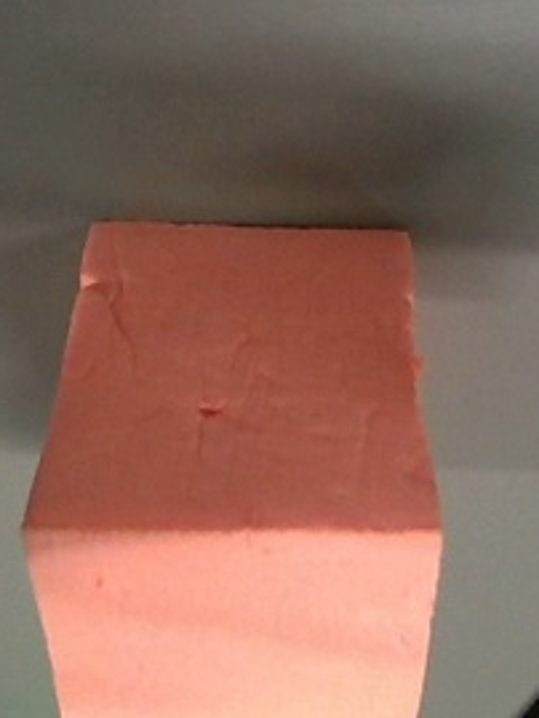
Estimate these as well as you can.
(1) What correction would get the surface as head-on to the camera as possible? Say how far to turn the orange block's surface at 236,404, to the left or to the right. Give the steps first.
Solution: Normal (right, down, forward): (-0.02, -0.67, -0.74)
Result: turn it right by 3 deg
